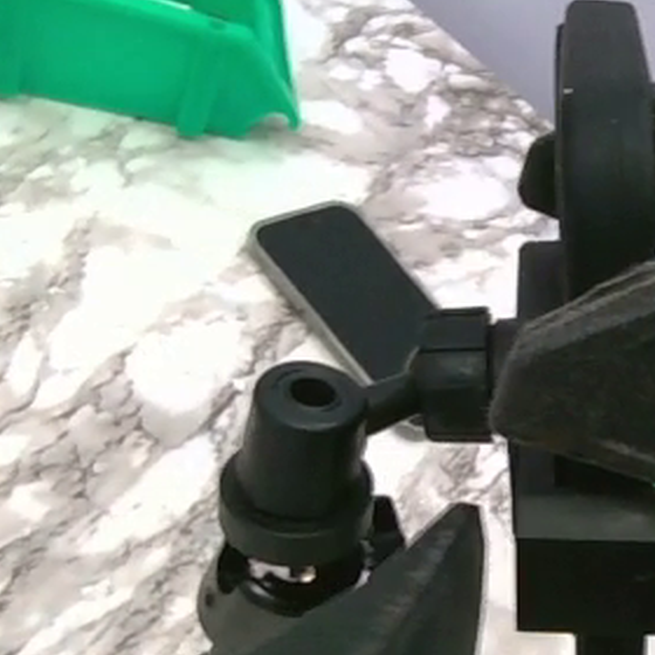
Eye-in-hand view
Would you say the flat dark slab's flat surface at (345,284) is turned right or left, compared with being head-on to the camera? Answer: right
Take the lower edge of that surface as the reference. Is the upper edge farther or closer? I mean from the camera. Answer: farther
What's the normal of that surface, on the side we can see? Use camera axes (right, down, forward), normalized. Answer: (0.28, -0.61, -0.74)
